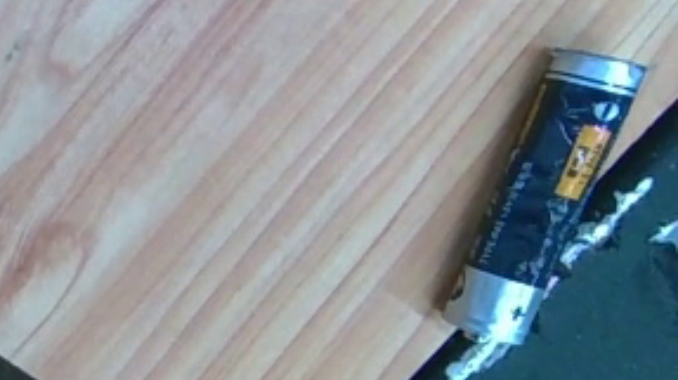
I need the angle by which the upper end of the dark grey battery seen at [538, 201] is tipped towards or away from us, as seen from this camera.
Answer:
2° towards us
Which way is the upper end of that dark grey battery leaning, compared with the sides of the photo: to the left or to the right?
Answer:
to the right
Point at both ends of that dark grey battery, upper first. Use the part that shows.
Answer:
[600, 55] and [479, 340]
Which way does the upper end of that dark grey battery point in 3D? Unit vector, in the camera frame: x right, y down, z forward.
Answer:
x=0.32, y=-0.94, z=-0.07
